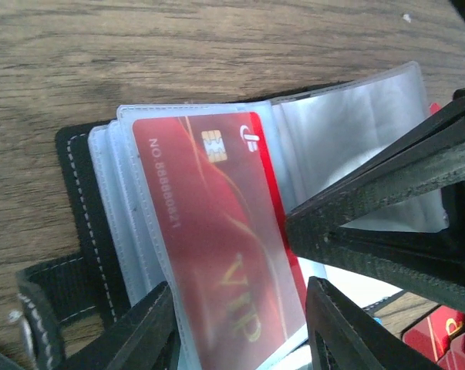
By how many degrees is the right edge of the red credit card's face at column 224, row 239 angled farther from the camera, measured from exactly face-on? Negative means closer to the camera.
33
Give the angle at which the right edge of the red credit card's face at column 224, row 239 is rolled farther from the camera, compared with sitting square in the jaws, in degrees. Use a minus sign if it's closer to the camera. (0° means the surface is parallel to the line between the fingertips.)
37
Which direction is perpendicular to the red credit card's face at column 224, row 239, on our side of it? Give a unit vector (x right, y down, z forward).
x=0.56, y=-0.18, z=-0.81
